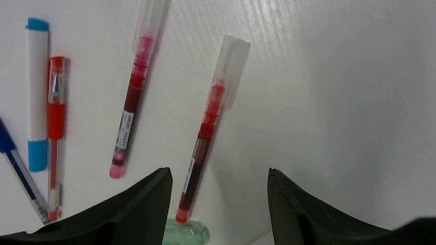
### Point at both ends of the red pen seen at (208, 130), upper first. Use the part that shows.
(239, 39) and (178, 222)

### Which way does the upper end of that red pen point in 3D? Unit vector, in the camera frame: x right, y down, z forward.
x=0.31, y=-0.90, z=-0.30

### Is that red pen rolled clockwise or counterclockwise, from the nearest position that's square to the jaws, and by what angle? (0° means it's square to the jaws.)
CW by 22 deg

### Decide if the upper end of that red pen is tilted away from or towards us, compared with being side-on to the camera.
towards

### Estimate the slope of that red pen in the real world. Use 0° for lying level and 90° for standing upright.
3 deg

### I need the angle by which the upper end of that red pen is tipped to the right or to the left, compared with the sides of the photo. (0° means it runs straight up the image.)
right by 18 deg

